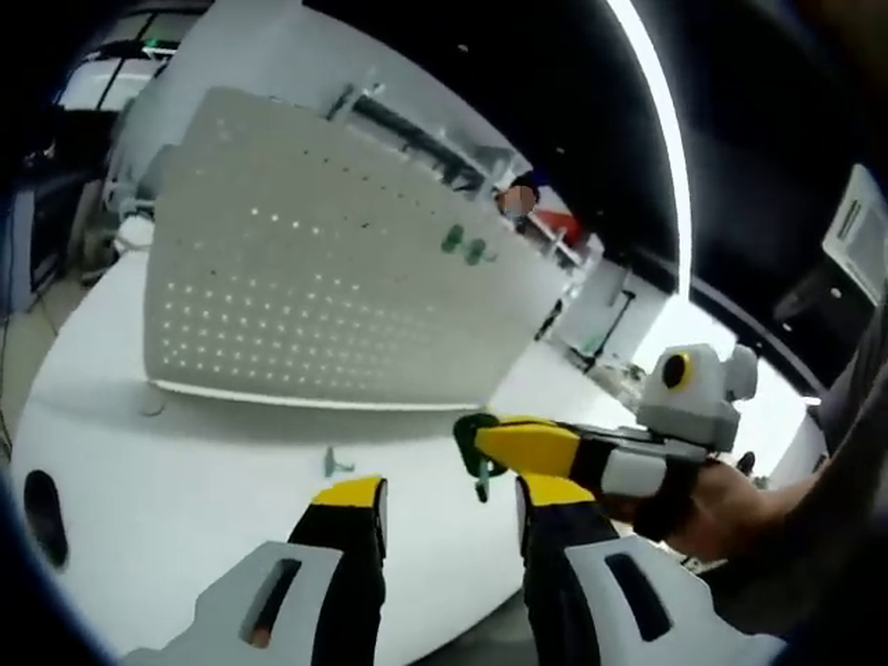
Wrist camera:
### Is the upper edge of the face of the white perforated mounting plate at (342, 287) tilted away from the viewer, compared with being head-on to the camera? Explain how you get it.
Normal (right, down, forward): (0.52, 0.53, -0.67)
Result: No.

